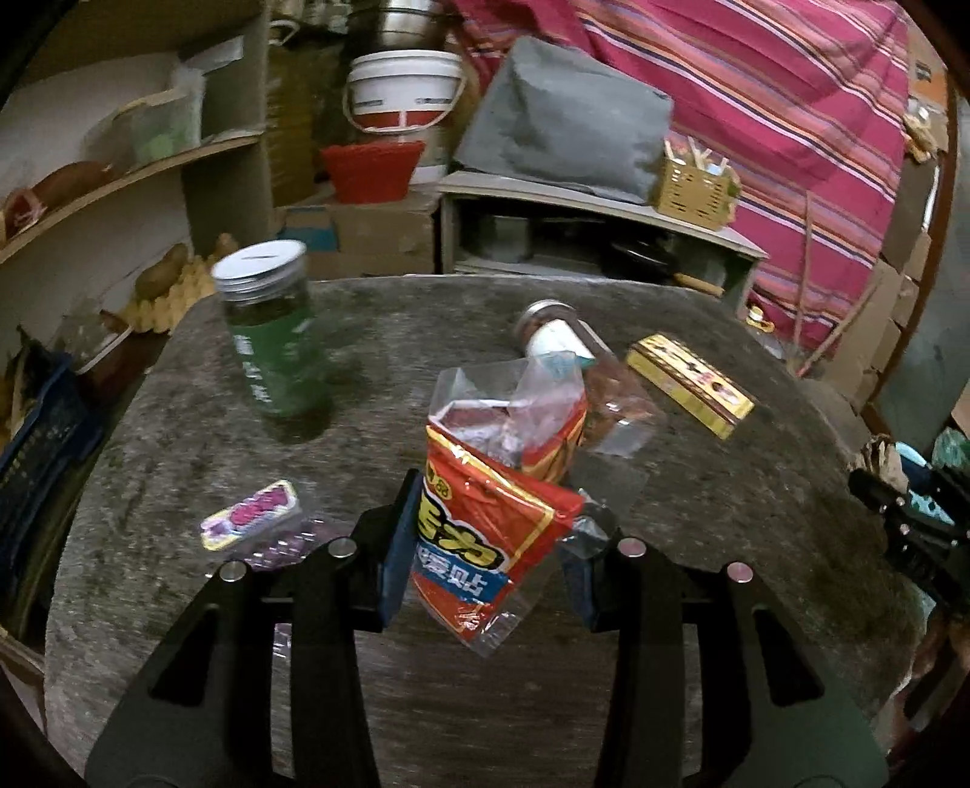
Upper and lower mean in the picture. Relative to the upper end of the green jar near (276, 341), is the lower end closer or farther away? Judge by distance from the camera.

Farther away.

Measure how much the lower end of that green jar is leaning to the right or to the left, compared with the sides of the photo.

Right by 17 degrees.

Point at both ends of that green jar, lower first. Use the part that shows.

(309, 435) and (252, 245)

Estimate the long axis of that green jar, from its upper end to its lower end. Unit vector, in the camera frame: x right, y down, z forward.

x=-0.01, y=0.78, z=0.62

